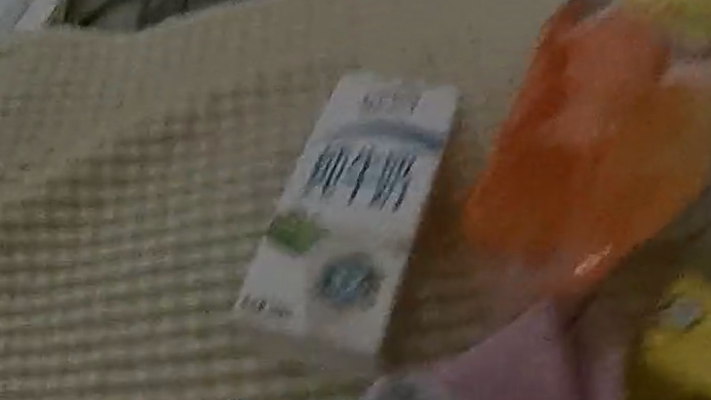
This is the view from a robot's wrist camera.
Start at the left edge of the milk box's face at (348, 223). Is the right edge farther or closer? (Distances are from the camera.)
closer
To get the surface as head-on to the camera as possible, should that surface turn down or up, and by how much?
turn it down by 32°
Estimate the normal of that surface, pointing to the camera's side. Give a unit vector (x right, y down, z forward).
(-0.16, -0.55, -0.82)
